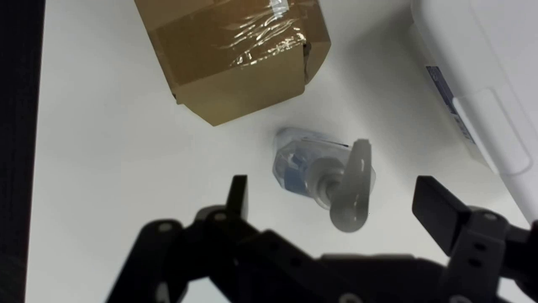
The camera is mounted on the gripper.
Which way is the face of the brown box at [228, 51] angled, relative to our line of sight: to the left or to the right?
Left
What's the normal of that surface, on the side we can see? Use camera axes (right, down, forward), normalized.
[-0.11, 0.23, -0.97]
